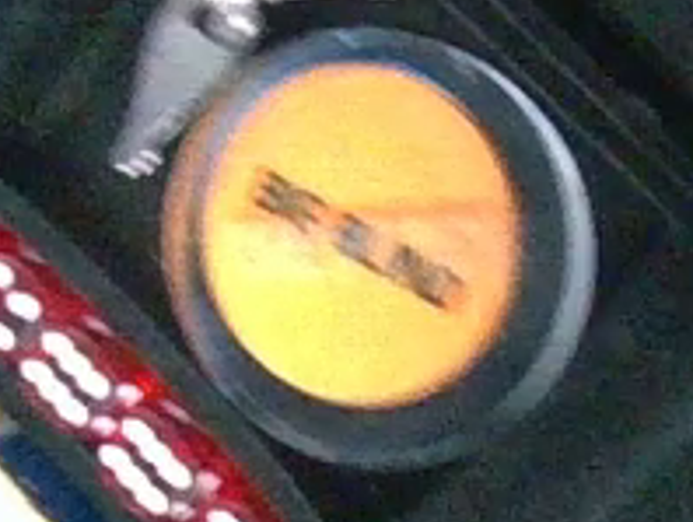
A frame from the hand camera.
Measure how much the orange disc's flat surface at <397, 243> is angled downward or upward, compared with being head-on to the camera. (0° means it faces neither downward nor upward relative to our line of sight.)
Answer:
0 degrees
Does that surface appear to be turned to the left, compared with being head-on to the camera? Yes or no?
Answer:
Yes
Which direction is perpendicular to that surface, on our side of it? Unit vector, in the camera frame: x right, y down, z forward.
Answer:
[-0.36, 0.02, -0.93]
